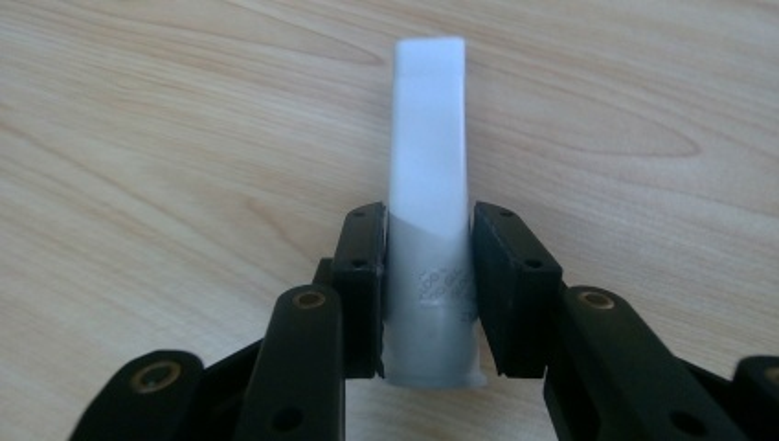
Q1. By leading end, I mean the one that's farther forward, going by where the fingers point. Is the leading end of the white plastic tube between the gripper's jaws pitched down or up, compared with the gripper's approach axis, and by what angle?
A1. Up by 61°

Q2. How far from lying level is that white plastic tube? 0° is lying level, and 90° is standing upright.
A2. 4°

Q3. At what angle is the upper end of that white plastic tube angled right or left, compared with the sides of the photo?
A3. 0°

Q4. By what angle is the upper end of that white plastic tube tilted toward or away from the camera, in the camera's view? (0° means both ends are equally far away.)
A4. Away by 15°

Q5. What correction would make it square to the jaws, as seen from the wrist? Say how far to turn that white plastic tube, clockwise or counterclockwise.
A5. Turn it counterclockwise by 1°

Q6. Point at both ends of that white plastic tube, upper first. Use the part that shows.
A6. (428, 38) and (431, 387)

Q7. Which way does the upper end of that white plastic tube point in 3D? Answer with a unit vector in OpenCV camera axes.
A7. (0.01, -0.98, 0.20)

